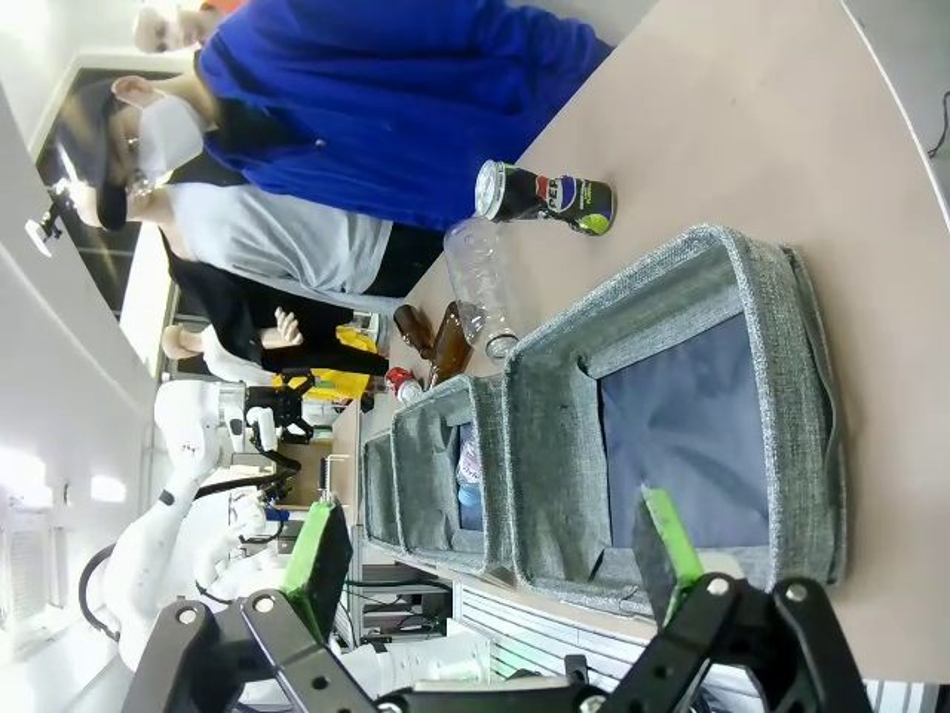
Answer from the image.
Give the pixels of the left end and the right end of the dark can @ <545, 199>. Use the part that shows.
<475, 189> and <615, 210>
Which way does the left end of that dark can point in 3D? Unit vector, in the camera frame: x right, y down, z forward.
[-0.95, -0.02, -0.32]
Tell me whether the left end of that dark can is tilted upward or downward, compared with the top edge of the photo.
upward
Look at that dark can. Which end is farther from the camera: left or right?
the right end
